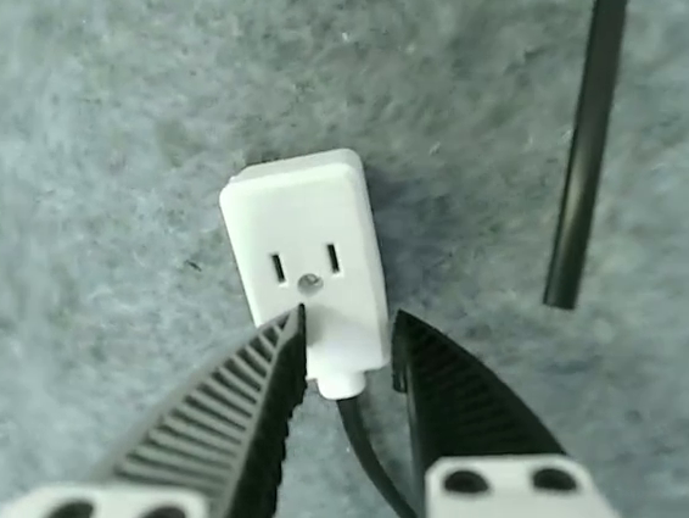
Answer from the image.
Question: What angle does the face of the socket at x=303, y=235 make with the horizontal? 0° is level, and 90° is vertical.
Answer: 5 degrees.

